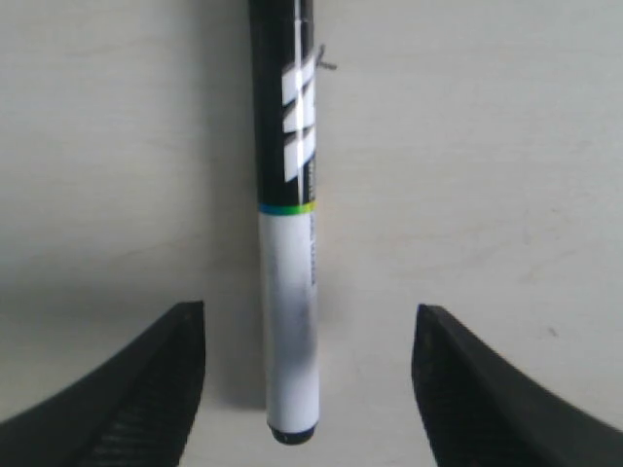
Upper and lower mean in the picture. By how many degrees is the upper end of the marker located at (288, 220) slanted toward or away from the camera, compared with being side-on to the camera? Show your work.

Ends: upper (281, 0); lower (294, 444)
Axis, lower to upper (right, down, forward): [-0.01, -0.94, -0.35]
Result: Toward the camera by 23°

